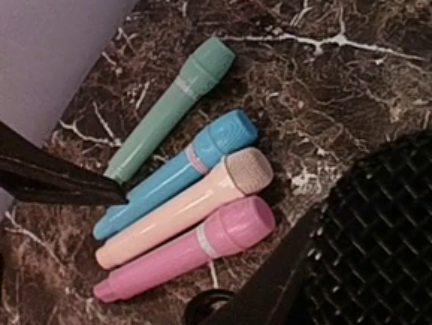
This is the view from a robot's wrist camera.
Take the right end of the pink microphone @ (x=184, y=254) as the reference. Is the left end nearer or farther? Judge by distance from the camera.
Farther
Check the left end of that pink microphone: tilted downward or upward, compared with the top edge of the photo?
Downward
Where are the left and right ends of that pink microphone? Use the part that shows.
(x=95, y=296) and (x=270, y=210)
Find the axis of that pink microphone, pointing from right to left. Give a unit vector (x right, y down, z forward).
x=-0.76, y=0.44, z=0.47
